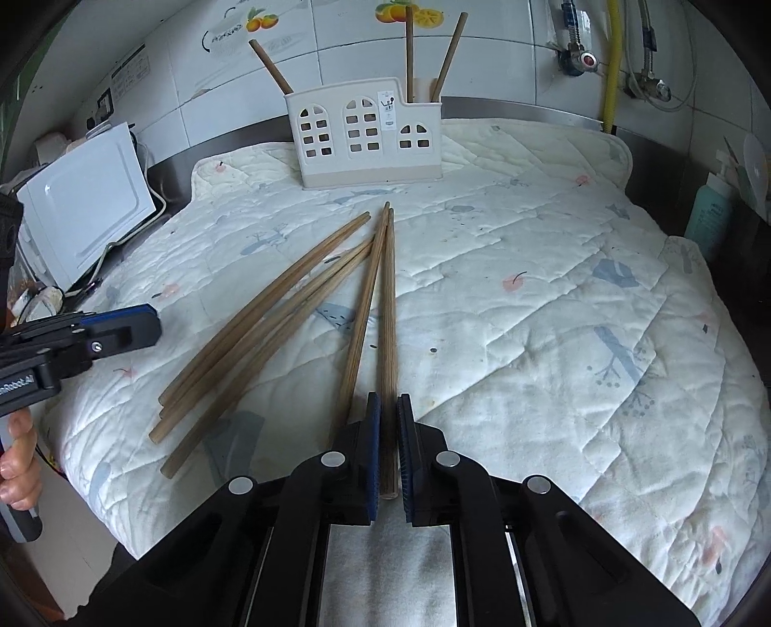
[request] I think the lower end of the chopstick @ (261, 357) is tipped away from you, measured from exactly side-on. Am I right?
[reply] no
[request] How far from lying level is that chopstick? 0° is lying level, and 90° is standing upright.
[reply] 0 deg
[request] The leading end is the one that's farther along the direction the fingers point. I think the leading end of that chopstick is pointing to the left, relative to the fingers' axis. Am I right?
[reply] no
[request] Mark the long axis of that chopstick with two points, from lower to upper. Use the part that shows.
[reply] (164, 476) and (371, 246)
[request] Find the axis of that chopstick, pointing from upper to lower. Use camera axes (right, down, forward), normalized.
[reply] x=-0.47, y=0.63, z=-0.62
